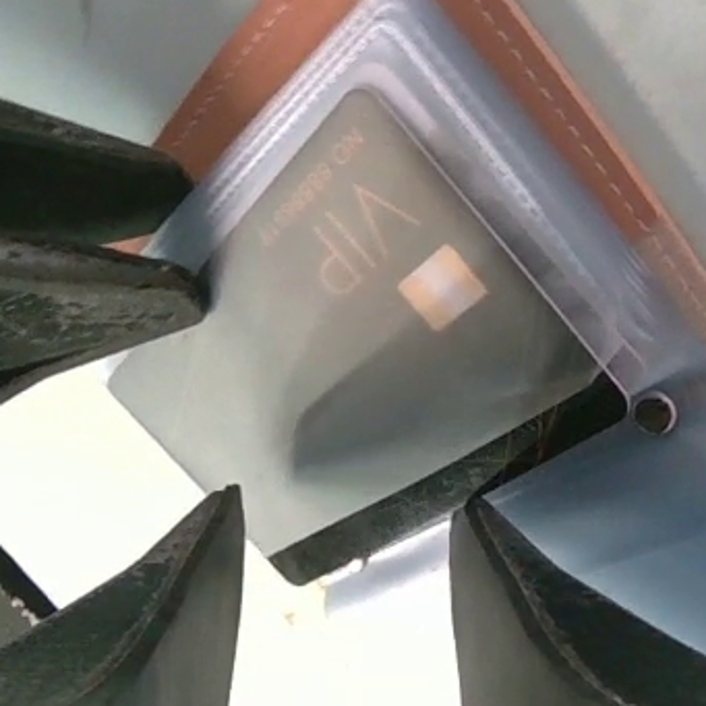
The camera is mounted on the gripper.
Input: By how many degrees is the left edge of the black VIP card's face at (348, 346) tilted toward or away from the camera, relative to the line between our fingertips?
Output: away by 29 degrees
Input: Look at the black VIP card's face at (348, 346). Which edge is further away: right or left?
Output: left
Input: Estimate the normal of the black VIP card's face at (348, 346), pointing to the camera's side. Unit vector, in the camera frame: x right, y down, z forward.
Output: (-0.48, 0.41, -0.77)
